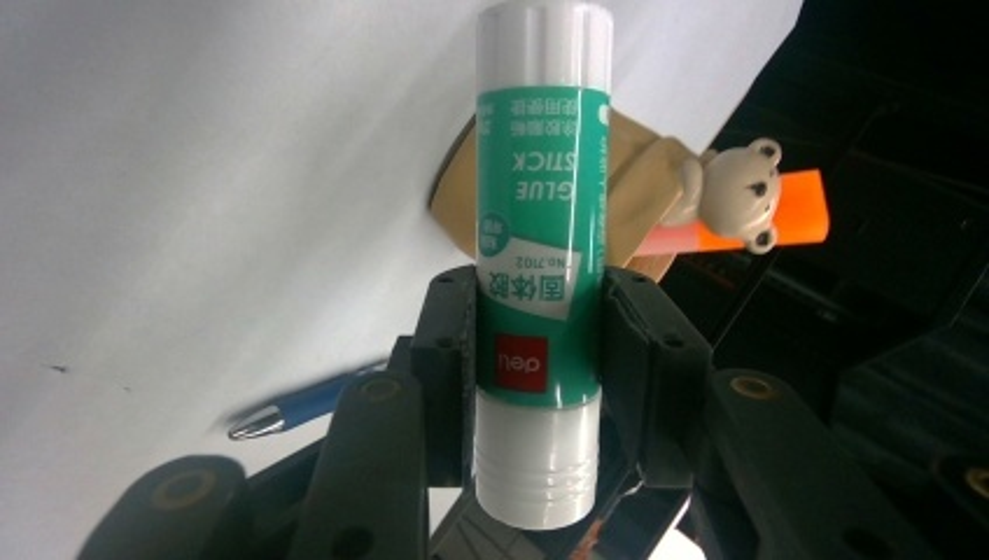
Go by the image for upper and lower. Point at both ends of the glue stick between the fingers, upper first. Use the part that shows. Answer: column 542, row 0 and column 539, row 529
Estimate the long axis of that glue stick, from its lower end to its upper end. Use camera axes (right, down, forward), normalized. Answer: (-0.01, -0.98, -0.18)
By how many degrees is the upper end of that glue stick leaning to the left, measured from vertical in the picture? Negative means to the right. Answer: 0
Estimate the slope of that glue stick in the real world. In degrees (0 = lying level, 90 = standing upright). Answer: 26°
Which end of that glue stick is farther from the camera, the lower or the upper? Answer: lower
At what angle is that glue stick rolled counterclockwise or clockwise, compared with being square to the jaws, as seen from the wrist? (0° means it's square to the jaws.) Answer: 1° CCW
